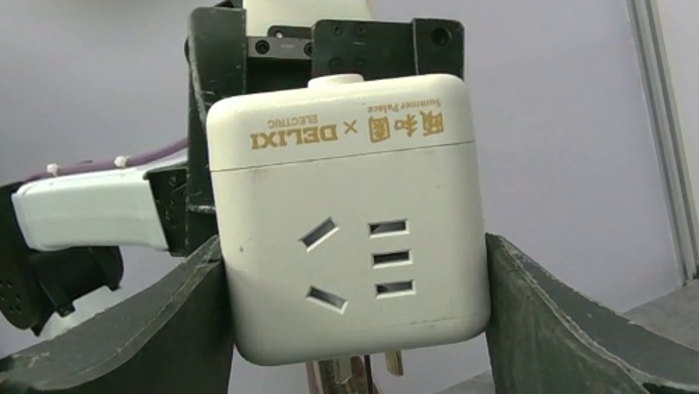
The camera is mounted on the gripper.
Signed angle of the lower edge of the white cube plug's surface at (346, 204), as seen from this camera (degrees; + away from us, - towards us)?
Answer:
5
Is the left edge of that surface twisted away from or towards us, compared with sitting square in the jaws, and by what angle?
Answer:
2 deg towards us
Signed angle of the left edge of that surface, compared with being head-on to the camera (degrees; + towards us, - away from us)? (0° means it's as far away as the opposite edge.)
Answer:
0
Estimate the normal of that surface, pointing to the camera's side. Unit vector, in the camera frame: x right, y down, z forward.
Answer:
[0.01, 0.08, -1.00]
